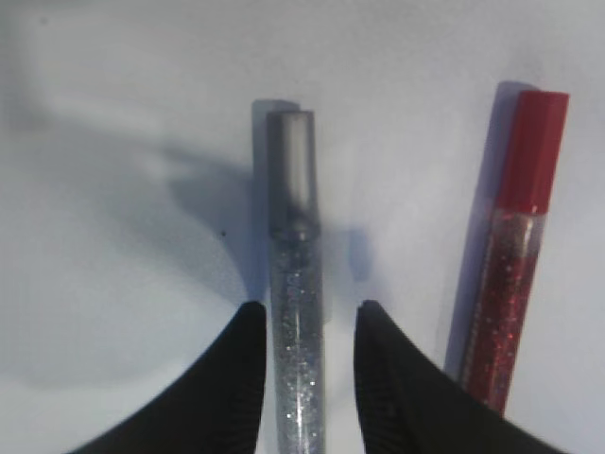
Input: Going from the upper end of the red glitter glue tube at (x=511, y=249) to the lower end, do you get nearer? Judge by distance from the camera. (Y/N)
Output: N
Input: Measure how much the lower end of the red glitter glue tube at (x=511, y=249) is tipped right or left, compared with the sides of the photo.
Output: Left by 11 deg.
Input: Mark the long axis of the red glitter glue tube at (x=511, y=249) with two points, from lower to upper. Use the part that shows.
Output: (x=480, y=407) and (x=543, y=91)
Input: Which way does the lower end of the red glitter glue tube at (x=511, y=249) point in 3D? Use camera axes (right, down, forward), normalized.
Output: x=-0.08, y=0.96, z=0.28
